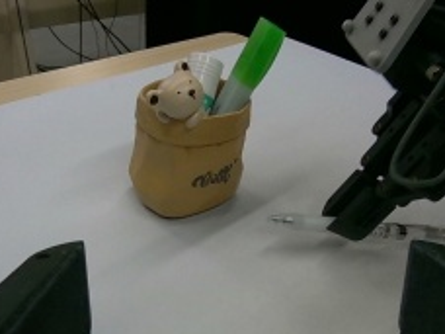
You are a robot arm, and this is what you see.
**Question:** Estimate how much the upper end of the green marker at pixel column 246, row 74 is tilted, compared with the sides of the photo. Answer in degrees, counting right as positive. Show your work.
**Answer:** Ends: upper column 276, row 26; lower column 219, row 119
Result: 32

